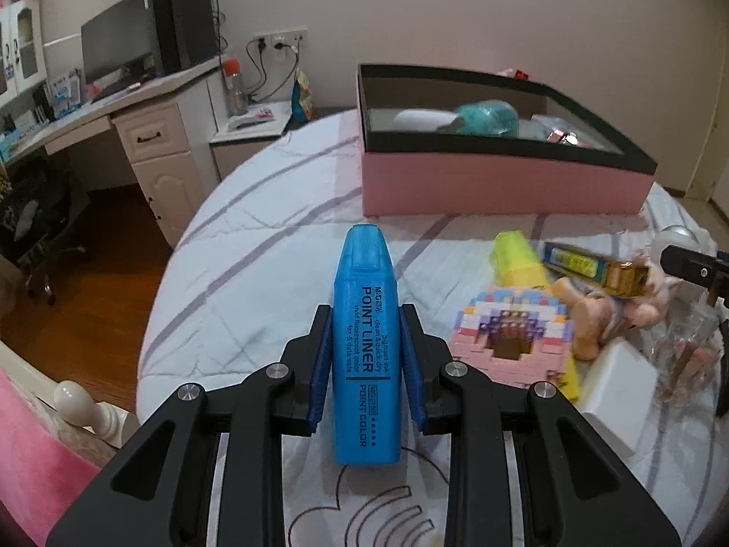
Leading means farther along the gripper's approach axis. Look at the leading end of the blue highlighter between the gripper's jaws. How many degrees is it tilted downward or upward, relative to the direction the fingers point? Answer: 38 degrees upward
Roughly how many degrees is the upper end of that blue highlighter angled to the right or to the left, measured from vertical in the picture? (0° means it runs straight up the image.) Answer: 0 degrees
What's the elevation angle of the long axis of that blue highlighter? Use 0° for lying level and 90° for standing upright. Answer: 11 degrees
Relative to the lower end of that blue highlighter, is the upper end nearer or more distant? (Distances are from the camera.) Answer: more distant
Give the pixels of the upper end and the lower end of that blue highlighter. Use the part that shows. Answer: 366,224 and 367,464
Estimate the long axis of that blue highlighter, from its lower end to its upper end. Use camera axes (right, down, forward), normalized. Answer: [0.00, -0.87, 0.50]
